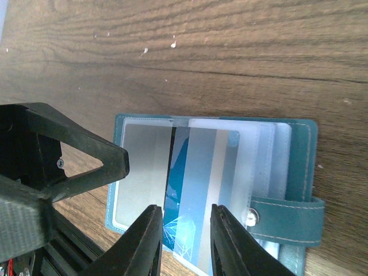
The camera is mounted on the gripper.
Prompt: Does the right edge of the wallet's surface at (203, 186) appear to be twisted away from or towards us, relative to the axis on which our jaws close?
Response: towards us

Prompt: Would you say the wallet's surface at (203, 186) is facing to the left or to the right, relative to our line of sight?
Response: to the left

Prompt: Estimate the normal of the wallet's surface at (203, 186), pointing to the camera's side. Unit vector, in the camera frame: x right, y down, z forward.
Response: (-0.65, -0.13, -0.75)

